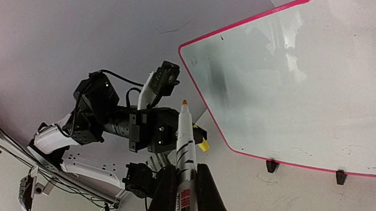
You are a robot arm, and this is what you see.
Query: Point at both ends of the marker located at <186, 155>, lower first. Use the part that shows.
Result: <187, 210> and <185, 100>
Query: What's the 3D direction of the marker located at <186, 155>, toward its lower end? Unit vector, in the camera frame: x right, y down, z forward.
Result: (0.02, 0.61, -0.79)
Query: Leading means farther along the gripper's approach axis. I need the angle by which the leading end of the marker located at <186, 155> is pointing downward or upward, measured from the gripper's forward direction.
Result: Up by 1°
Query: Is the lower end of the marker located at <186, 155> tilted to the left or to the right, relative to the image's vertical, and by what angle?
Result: Right by 1°
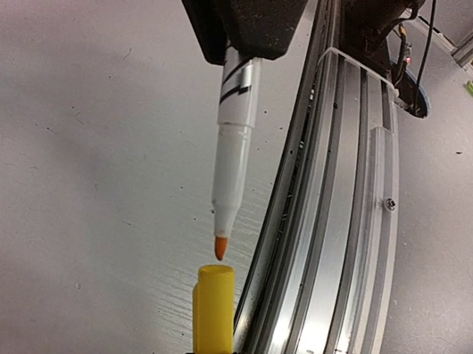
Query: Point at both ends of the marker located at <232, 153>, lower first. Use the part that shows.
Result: <220, 260> and <244, 46>
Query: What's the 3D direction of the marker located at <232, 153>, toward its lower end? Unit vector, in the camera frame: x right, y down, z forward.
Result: (-0.11, 0.99, 0.10)
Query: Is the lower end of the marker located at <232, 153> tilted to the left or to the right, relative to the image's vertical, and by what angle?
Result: Left by 6°
